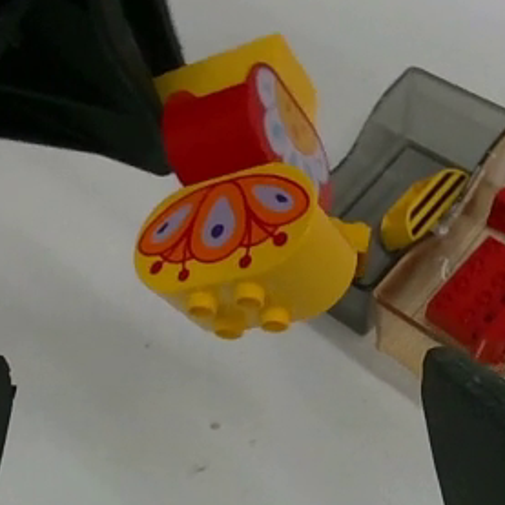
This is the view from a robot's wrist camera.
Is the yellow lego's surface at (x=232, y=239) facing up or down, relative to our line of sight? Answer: Up
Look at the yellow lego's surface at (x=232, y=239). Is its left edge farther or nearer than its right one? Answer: Farther
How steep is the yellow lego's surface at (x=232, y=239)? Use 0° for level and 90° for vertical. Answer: 23°
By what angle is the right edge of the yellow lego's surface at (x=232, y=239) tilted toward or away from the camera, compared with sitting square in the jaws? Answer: 29° toward the camera
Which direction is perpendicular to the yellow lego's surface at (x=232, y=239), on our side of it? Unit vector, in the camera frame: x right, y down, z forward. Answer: [-0.48, -0.47, -0.74]
